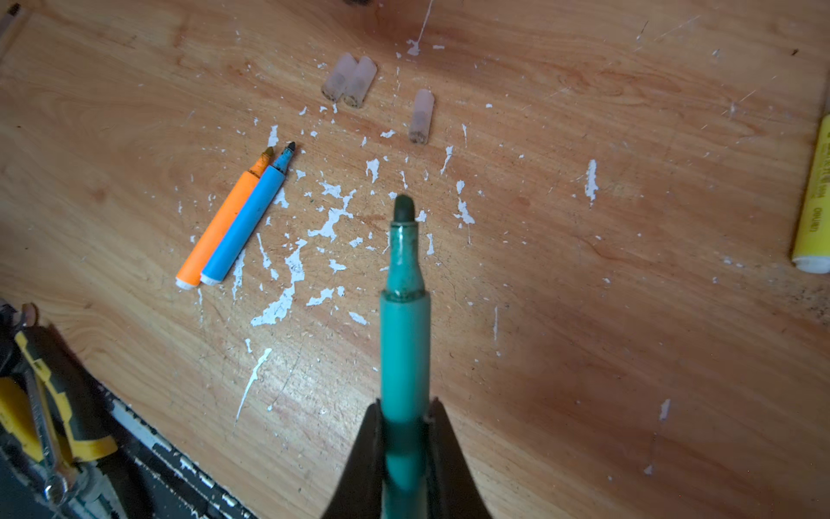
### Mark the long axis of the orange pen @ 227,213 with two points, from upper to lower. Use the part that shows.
271,146 and 179,287

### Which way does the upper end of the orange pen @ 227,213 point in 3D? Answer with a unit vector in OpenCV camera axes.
x=0.50, y=-0.86, z=0.13

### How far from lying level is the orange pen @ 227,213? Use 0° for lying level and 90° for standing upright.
1 deg

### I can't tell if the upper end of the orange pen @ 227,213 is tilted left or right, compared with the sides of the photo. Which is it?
right

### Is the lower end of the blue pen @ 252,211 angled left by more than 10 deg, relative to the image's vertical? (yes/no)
yes

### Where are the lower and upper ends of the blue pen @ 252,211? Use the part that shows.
207,284 and 294,142

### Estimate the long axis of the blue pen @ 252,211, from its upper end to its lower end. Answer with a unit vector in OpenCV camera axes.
x=-0.49, y=0.87, z=-0.11

